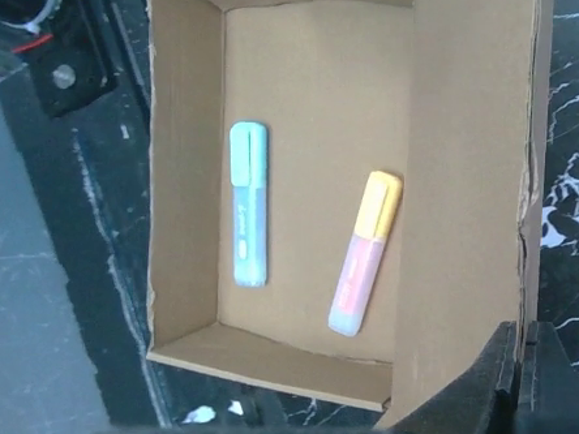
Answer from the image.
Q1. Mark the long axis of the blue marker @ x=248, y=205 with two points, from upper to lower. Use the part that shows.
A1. x=248, y=122 and x=249, y=286

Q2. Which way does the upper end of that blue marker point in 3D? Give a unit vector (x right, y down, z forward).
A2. x=0.02, y=-1.00, z=-0.09

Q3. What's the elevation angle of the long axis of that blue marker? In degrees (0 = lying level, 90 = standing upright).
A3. 8 degrees

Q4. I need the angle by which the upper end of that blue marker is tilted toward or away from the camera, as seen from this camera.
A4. toward the camera by 5 degrees

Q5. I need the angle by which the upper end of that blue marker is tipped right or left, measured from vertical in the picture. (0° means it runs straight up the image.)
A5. 0 degrees

